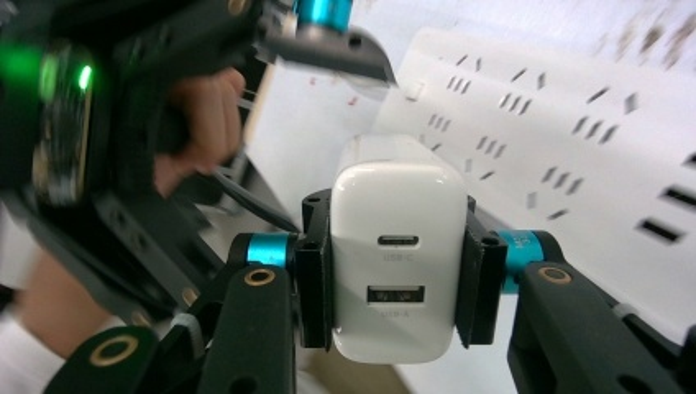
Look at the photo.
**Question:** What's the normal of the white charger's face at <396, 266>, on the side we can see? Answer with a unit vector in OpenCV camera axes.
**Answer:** [-0.04, 0.27, -0.96]

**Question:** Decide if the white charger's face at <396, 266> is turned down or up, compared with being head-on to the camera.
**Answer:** down

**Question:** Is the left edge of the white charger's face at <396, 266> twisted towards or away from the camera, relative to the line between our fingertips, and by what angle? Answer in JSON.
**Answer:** {"direction": "away", "degrees": 3}

